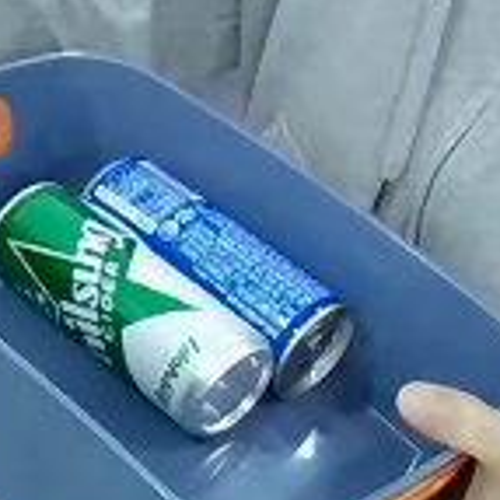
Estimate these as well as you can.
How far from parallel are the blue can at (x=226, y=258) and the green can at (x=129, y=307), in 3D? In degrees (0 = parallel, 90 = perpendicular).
3 deg
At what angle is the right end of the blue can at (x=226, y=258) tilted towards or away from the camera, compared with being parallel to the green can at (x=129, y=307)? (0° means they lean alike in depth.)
Away by 2 deg
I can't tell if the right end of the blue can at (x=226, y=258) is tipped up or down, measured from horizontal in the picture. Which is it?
Down
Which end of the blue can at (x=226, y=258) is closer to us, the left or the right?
Right
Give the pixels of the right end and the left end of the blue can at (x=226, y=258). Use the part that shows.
(x=344, y=358) and (x=105, y=164)
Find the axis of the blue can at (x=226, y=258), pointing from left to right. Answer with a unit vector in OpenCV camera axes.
[0.70, 0.58, -0.43]
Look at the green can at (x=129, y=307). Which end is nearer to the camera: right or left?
Right
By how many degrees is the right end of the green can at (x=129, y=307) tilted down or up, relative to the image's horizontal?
Down by 38 deg
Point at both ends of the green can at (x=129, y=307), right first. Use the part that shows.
(x=253, y=407) and (x=1, y=210)
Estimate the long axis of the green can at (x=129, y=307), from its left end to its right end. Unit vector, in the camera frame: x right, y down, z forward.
[0.71, 0.53, -0.45]
